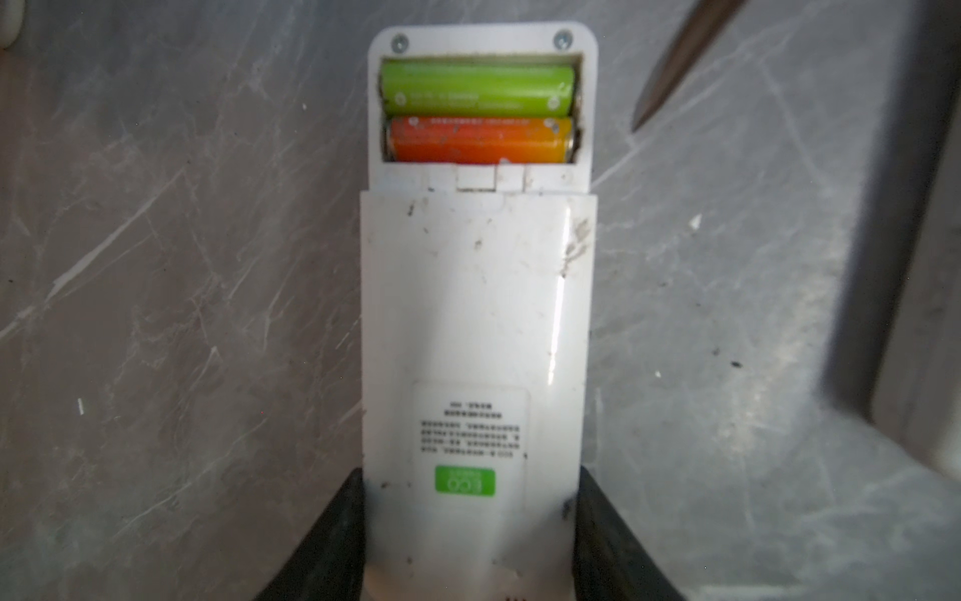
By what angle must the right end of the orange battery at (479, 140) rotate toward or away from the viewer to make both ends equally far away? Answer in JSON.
{"turn": "away", "degrees": 3}
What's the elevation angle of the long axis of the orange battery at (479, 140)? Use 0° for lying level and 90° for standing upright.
15 degrees
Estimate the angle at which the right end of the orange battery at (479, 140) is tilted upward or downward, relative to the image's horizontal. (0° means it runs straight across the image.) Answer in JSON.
{"direction": "up", "degrees": 1}
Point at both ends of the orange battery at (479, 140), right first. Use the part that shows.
(574, 139) and (386, 142)
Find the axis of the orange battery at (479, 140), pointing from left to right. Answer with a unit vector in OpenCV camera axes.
[1.00, 0.02, -0.04]
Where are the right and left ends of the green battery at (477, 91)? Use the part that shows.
(574, 93) and (380, 88)
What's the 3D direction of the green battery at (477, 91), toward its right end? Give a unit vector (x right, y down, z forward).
[1.00, 0.06, -0.04]
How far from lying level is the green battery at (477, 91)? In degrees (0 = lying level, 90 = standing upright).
15 degrees
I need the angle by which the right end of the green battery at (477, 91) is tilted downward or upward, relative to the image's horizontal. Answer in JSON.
{"direction": "down", "degrees": 2}
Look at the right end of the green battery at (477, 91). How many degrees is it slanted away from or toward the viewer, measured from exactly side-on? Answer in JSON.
{"direction": "toward", "degrees": 4}
